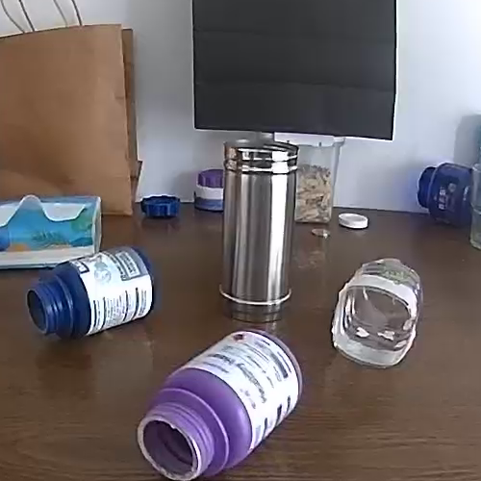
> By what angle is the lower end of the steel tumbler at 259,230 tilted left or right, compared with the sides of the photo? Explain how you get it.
Ends: lower 256,322; upper 259,139
Result: 1 deg left
